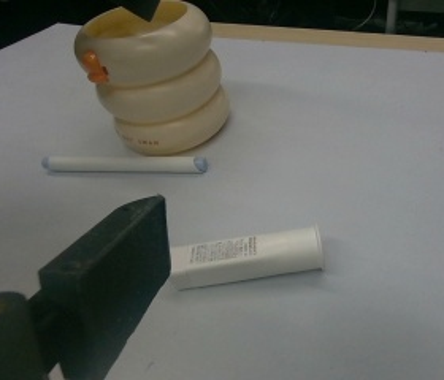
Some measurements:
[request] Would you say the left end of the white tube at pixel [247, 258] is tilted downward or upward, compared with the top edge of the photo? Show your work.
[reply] Ends: left [169, 270]; right [321, 247]
Result: Downward.
